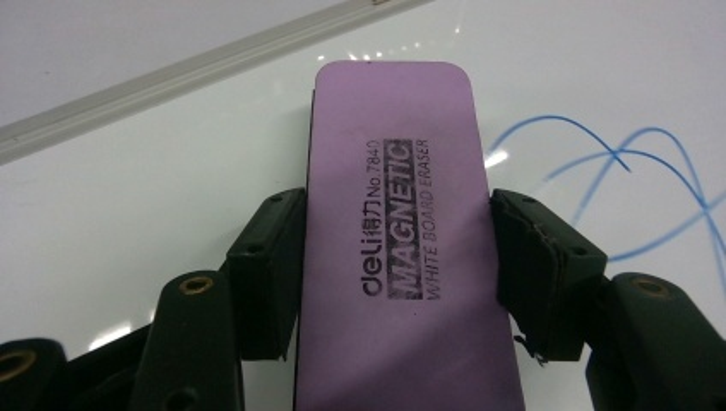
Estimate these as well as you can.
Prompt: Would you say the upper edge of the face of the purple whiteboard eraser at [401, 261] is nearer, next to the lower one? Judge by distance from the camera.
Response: No.

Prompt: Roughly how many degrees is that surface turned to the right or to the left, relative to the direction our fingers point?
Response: To the right by 2°.

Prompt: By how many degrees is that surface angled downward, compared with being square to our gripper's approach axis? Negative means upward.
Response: -40

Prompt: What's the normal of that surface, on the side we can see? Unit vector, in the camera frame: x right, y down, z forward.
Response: (0.03, -0.39, -0.92)

